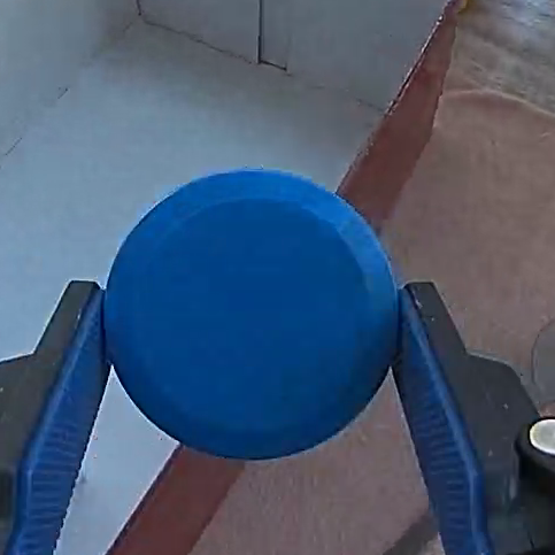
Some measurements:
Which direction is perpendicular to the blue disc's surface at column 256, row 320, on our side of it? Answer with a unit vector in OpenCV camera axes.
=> (0.05, 0.05, -1.00)
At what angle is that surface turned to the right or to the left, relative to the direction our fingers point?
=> 0°.
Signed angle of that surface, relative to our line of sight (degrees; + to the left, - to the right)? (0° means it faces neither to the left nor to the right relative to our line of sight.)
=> -1
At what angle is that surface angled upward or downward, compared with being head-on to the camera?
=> Downward by 6°.
